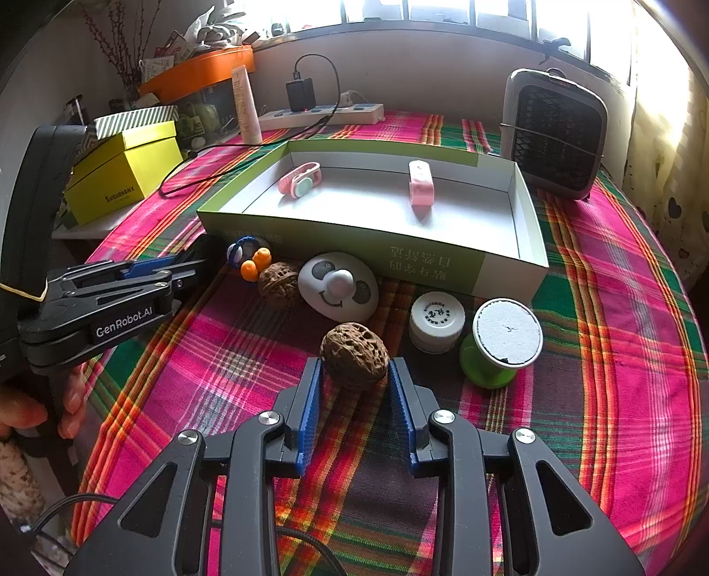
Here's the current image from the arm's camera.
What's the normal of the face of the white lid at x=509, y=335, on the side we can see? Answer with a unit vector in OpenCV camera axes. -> [-0.09, -0.63, -0.78]
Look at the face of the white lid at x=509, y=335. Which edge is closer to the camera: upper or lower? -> Lower
